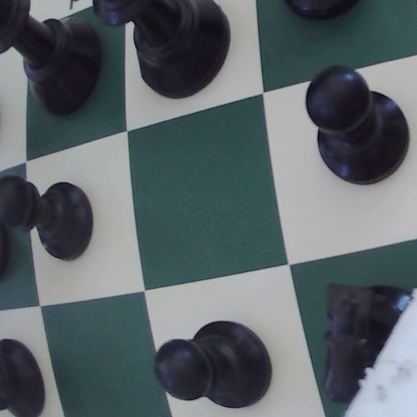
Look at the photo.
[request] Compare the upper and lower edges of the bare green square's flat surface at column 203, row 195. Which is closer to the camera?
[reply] Lower.
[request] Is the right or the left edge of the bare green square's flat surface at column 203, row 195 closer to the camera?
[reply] Right.
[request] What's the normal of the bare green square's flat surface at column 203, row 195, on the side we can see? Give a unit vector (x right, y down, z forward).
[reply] x=-0.40, y=-0.16, z=-0.90
